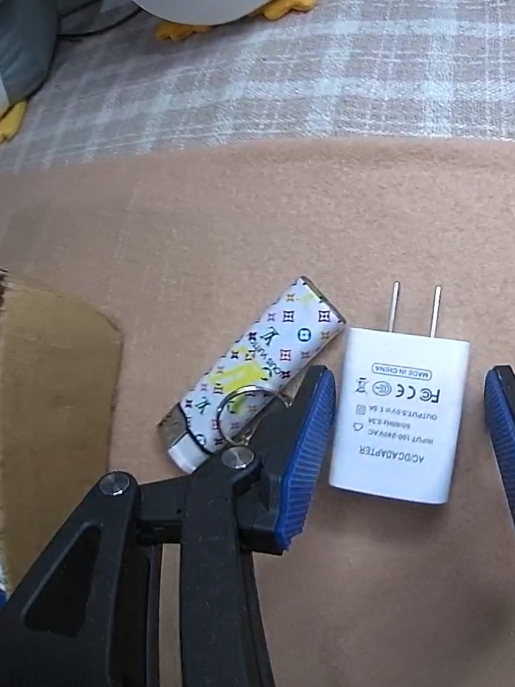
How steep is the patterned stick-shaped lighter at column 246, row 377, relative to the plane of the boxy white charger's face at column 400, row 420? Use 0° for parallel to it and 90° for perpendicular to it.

0°

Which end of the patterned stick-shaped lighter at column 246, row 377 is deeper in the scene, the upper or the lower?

Lower

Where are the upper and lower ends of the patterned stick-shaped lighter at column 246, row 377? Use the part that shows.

column 326, row 297 and column 170, row 457

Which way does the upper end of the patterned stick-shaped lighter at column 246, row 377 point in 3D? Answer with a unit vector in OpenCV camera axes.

[0.68, -0.69, -0.25]

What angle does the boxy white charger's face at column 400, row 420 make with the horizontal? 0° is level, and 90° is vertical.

2°

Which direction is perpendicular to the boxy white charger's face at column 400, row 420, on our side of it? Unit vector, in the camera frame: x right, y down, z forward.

[-0.42, -0.10, -0.90]

